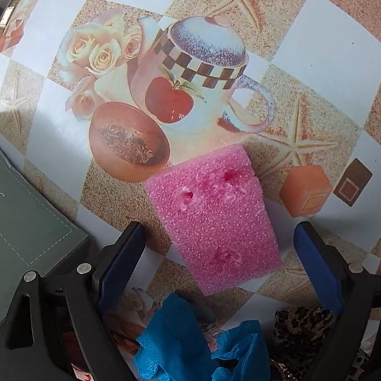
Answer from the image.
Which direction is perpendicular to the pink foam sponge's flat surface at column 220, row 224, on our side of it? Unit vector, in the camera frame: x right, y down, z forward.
x=-0.11, y=0.26, z=-0.96
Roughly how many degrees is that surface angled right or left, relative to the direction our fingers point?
right by 1 deg
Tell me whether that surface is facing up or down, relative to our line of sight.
down
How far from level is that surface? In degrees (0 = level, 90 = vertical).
4 deg
